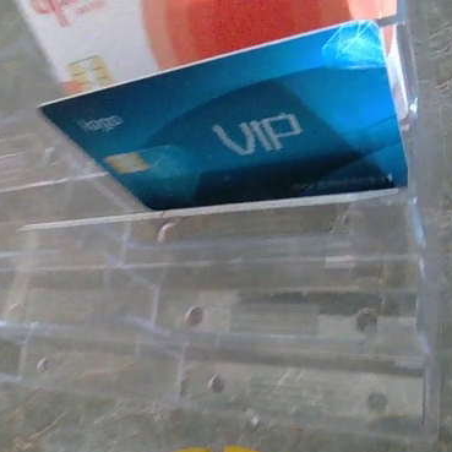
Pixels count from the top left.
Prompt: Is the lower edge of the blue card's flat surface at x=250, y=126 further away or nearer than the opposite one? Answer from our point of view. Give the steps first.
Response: Normal (right, down, forward): (-0.18, 0.86, -0.48)
Result: further away

